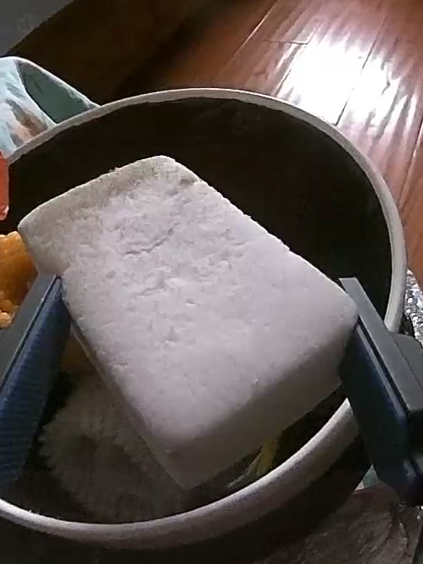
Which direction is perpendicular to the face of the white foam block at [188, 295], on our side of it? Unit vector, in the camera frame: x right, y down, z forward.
(-0.10, -0.60, -0.79)
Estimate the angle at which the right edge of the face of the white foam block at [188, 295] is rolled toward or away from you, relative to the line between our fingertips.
Toward by 7 degrees
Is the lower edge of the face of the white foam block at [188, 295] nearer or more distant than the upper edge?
Nearer
